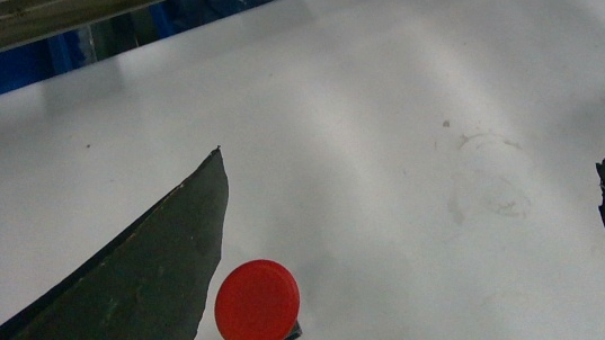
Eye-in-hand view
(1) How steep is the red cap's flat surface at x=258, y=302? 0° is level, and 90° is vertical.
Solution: 3°
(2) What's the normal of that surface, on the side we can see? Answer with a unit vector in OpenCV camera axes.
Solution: (-0.02, -0.33, -0.95)
